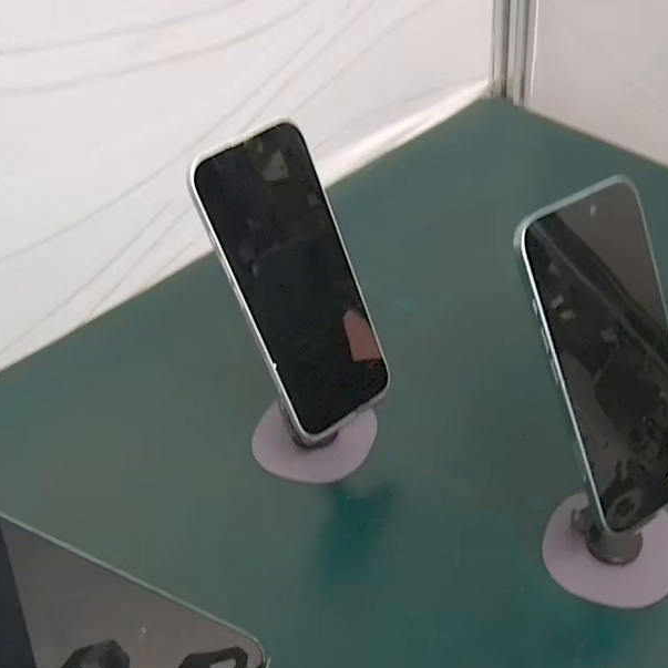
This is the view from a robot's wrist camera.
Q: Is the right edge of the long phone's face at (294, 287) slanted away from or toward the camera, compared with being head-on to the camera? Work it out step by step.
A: Normal (right, down, forward): x=0.50, y=0.00, z=-0.86
Result: away
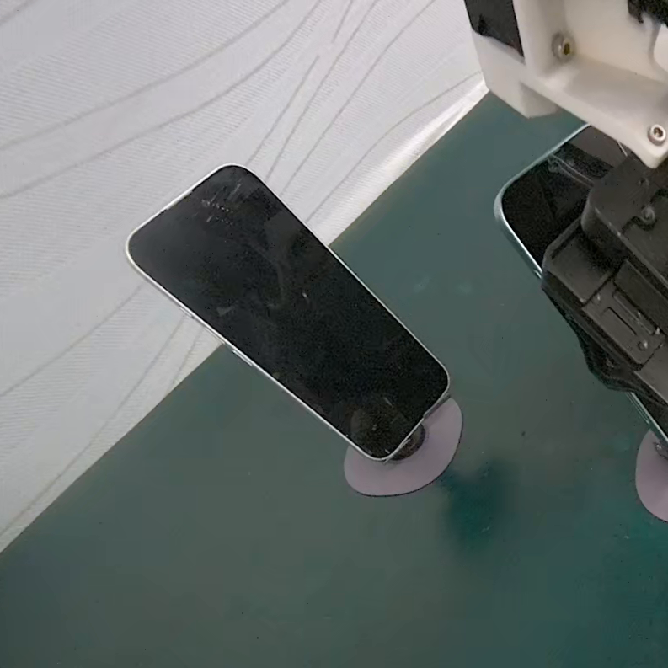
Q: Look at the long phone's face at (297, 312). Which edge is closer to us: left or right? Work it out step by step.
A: Normal (right, down, forward): x=0.26, y=-0.09, z=-0.96
Result: left
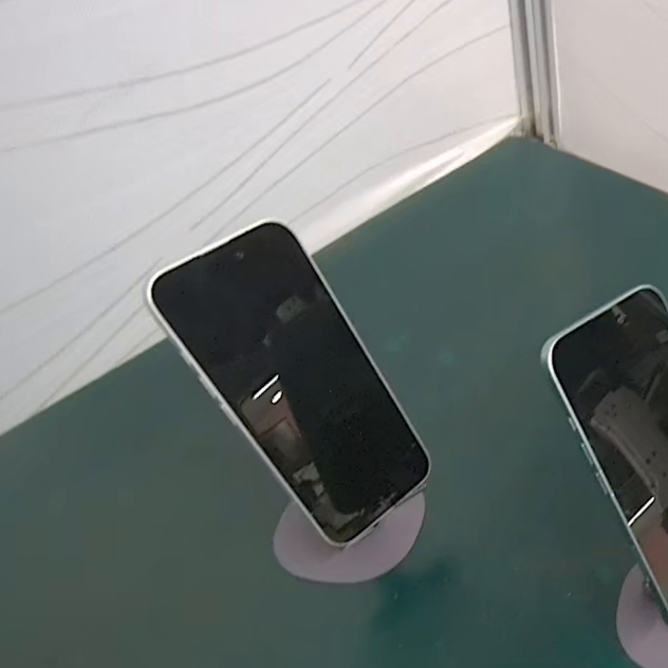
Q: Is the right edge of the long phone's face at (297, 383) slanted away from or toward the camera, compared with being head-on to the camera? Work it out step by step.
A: Normal (right, down, forward): x=0.44, y=0.00, z=-0.90
Result: away
